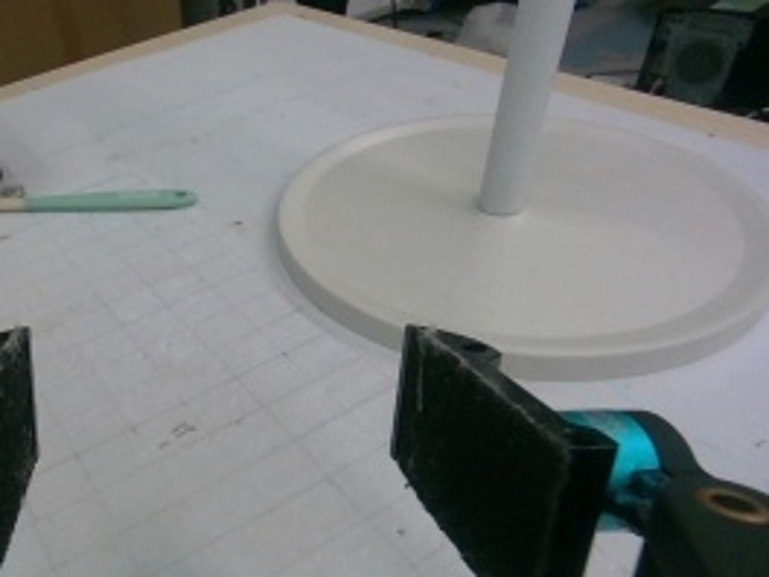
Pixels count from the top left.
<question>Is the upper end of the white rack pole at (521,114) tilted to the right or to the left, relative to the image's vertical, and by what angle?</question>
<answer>Right by 13°.</answer>
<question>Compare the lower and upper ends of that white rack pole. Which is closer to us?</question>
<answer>Upper.</answer>
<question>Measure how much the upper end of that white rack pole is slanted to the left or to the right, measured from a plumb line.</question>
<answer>0°.</answer>
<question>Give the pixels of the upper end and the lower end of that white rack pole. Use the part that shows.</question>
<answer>(548,0) and (497,214)</answer>
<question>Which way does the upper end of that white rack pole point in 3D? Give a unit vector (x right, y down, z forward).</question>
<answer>x=0.08, y=-0.81, z=-0.58</answer>
